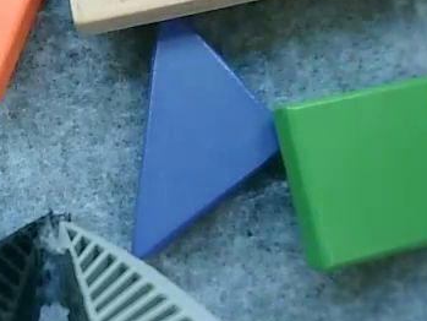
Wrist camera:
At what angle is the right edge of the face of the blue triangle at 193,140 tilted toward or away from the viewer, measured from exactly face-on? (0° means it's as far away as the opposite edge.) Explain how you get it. Normal (right, down, forward): [-0.01, -0.08, -1.00]
Result: 2 degrees toward the viewer
